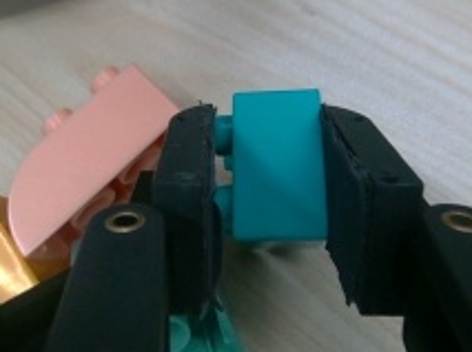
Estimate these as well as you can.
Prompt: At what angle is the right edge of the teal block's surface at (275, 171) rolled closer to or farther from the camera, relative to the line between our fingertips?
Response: 4° closer to the camera.

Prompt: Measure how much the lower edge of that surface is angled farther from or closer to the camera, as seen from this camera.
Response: 21° closer to the camera.

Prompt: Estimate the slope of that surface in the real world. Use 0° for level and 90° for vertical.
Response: 9°.

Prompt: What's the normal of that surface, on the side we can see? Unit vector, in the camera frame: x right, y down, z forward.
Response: [-0.04, -0.35, -0.94]

